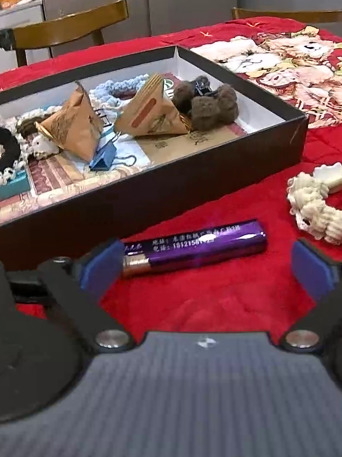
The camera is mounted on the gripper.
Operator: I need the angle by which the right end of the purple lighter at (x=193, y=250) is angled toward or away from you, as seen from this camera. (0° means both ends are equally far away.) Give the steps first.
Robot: Ends: right (x=266, y=234); left (x=120, y=263)
Axis, left to right (right, down, forward): x=0.98, y=-0.18, z=0.05
Result: 6° away from me
